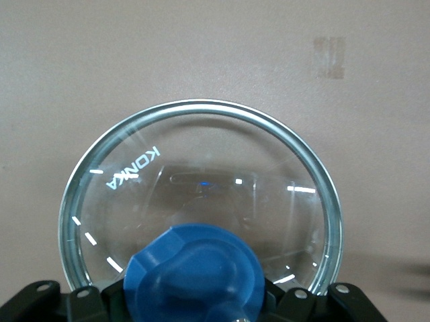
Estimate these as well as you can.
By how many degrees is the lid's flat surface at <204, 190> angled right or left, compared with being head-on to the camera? 0°
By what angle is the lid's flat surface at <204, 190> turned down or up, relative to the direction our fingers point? 2° down
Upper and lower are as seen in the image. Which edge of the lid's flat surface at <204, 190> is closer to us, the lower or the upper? The upper edge
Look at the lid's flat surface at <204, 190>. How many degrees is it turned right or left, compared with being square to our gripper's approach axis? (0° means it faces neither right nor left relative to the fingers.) 3° right
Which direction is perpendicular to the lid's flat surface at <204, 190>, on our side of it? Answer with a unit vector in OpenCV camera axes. x=0.04, y=0.12, z=-0.99
